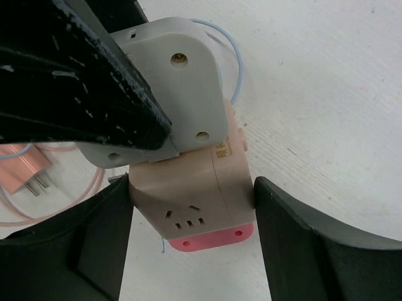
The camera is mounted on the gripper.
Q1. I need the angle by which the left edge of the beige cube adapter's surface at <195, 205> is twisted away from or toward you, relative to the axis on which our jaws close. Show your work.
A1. Normal (right, down, forward): (0.08, 0.68, -0.73)
Line between the fingertips: (1.00, 0.00, 0.01)
Result: Toward by 4°

